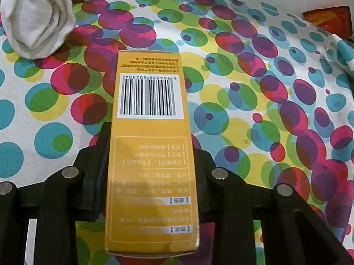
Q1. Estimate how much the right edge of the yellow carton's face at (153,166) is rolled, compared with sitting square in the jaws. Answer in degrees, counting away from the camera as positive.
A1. 0

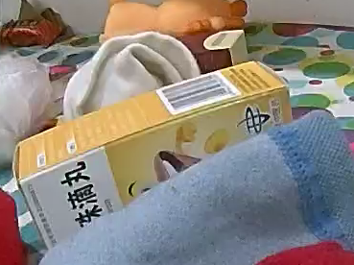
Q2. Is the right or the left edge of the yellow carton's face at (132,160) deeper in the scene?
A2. Right

